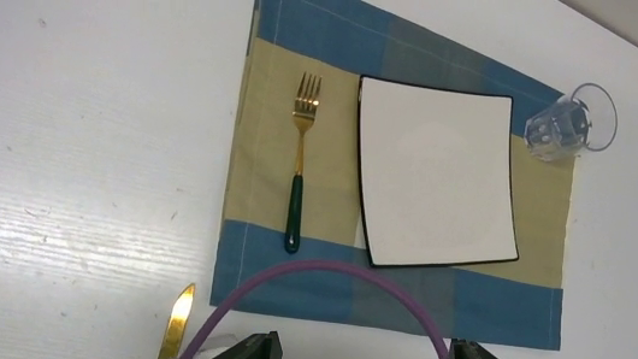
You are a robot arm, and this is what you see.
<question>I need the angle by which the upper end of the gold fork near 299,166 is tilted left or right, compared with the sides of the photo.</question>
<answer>right by 6°</answer>
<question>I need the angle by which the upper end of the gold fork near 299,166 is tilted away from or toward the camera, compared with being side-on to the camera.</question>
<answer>away by 17°</answer>
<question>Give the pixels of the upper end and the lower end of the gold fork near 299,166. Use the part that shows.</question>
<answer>309,73 and 290,252</answer>
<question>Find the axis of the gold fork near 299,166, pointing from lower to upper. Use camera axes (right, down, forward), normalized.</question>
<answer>[0.11, -0.96, 0.26]</answer>
